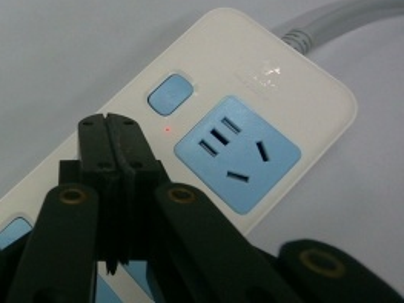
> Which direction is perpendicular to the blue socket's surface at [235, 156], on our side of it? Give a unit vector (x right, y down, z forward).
[0.21, -0.24, -0.95]
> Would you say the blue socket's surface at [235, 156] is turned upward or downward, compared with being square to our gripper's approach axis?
up
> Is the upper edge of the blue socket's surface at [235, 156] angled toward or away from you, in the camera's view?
away
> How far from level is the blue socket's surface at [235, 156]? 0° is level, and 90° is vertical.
0 degrees
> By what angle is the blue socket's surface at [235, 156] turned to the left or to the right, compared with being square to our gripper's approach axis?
9 degrees left
